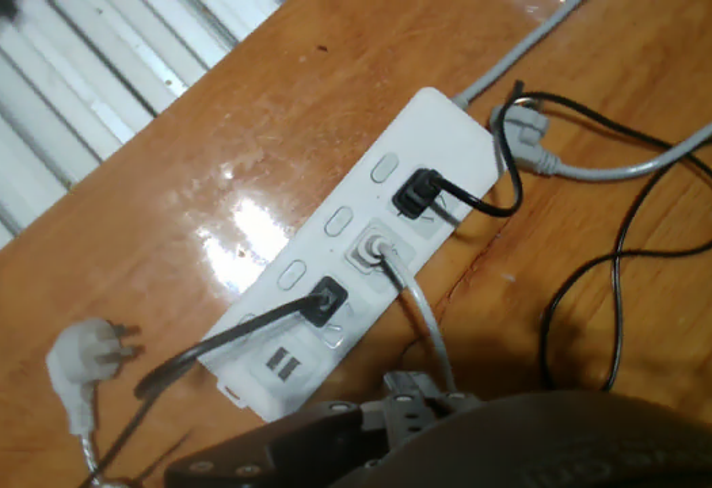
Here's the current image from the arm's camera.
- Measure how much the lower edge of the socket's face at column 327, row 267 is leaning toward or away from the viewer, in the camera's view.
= 2° toward the viewer
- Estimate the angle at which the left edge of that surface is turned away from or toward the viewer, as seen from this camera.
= 4° toward the viewer
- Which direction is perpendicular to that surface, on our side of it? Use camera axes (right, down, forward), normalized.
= x=0.11, y=-0.07, z=-0.99
